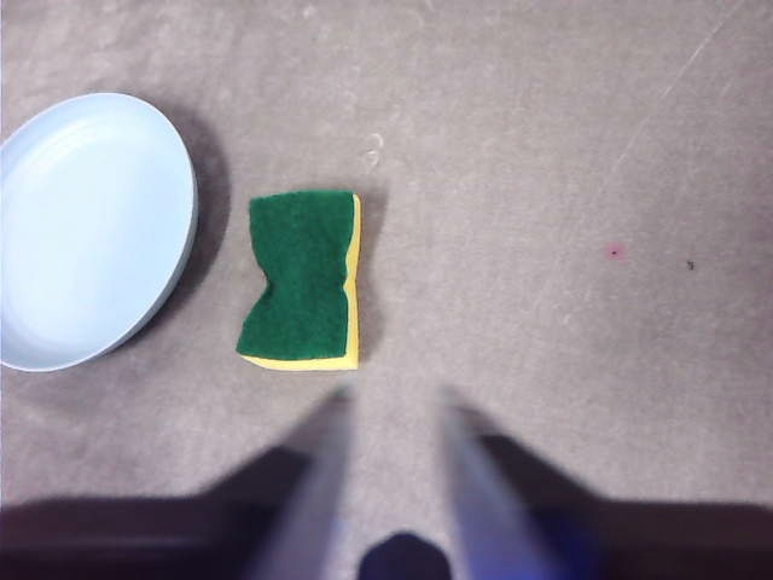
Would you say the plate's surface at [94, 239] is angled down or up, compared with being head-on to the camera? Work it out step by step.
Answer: Normal (right, down, forward): (-0.28, -0.24, -0.93)
Result: Up.
